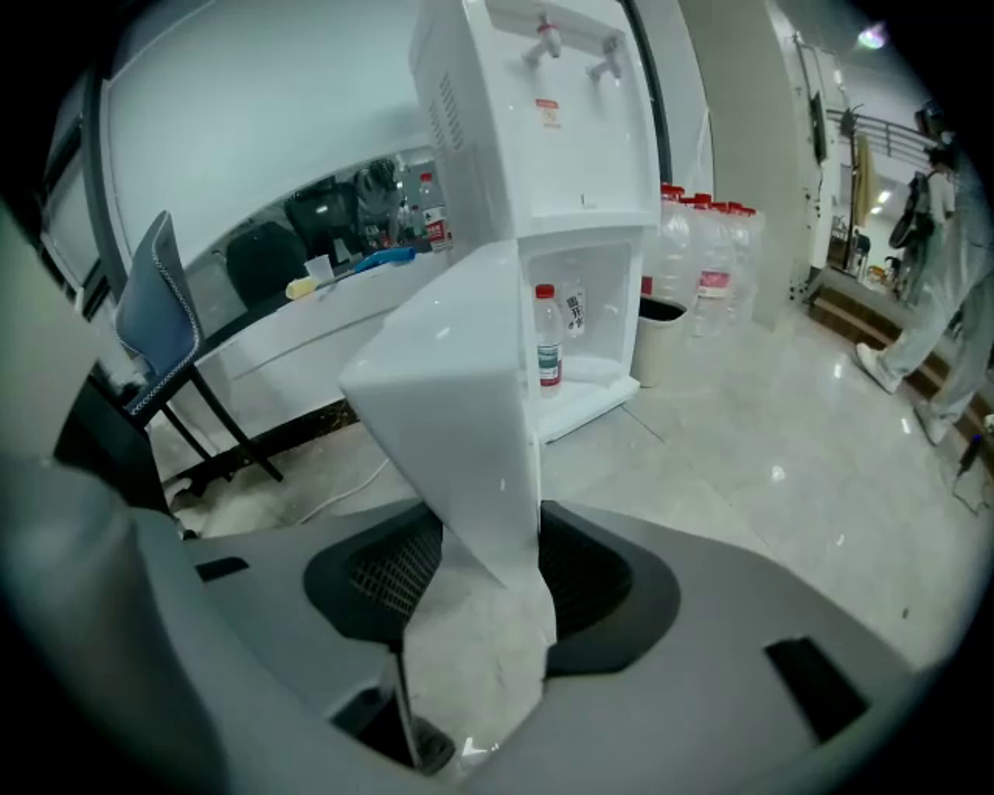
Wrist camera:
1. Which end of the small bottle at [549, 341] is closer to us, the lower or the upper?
upper
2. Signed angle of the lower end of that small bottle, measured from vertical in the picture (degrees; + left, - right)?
-3
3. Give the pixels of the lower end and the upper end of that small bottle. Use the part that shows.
[551, 396] and [545, 284]
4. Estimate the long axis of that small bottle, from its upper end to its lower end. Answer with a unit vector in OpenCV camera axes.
x=0.14, y=0.87, z=0.48
